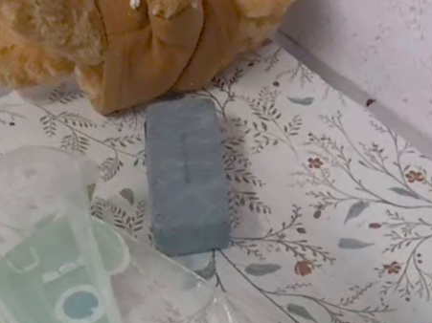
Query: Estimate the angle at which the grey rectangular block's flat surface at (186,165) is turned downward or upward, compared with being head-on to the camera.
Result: 53° up.
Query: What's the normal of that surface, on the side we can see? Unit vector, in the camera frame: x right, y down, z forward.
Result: (-0.08, -0.80, -0.59)
